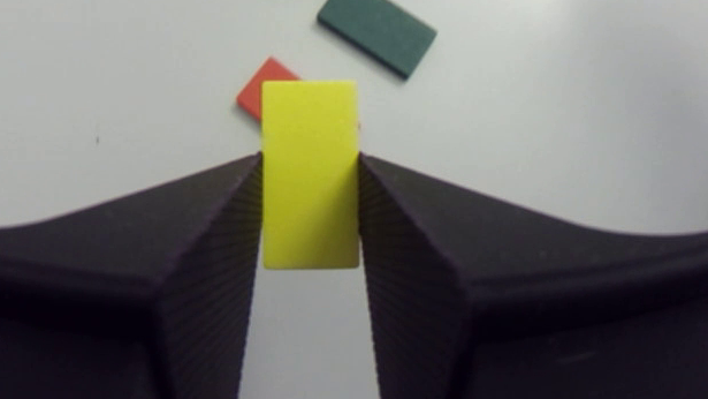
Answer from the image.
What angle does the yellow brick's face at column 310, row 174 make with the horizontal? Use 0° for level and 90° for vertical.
6°
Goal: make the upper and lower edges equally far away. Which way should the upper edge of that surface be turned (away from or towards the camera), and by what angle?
turn it 3° away from the camera
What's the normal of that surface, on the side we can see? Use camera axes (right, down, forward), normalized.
[0.08, 0.10, -0.99]
